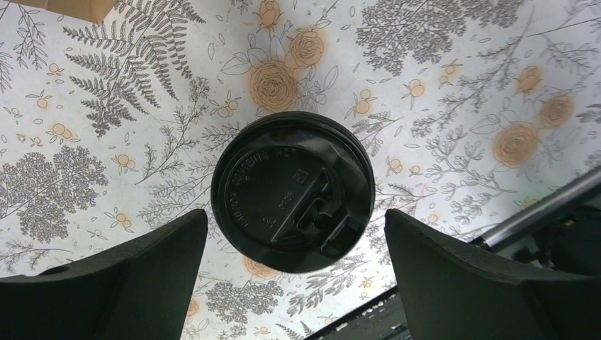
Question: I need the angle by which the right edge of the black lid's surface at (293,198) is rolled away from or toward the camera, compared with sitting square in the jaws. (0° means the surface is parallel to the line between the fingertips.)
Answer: toward the camera by 1 degree

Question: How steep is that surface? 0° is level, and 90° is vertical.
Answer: 0 degrees

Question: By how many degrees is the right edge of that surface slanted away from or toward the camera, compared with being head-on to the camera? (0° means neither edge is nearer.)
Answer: toward the camera by 2 degrees

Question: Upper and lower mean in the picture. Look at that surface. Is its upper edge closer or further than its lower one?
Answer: closer

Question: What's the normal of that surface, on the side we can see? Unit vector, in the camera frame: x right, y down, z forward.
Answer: x=-0.02, y=0.31, z=-0.95

